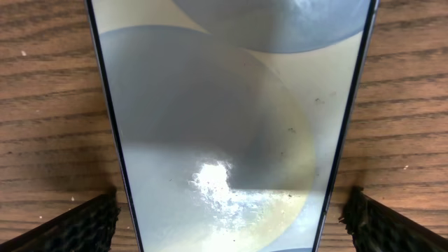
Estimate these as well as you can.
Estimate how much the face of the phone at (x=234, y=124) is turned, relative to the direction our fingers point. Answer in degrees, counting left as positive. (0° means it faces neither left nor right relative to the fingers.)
0
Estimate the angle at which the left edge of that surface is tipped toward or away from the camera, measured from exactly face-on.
toward by 2°
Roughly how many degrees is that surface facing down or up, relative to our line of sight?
down by 23°
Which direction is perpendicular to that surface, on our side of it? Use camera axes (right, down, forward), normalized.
(0.00, 0.40, -0.92)
